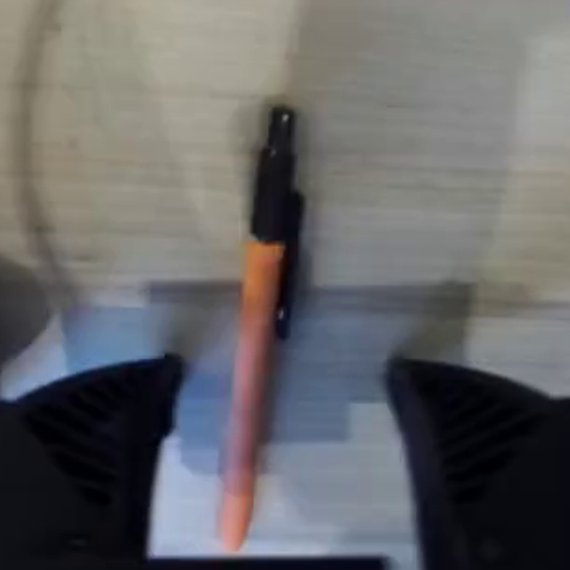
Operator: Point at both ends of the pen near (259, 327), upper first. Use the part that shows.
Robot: (291, 107) and (227, 550)
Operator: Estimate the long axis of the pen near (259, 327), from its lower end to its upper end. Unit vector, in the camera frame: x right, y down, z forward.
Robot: x=0.14, y=-0.92, z=-0.37
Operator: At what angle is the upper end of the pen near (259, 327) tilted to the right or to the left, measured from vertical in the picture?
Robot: to the right by 8°
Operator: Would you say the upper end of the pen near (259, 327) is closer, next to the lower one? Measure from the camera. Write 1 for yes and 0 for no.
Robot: 1
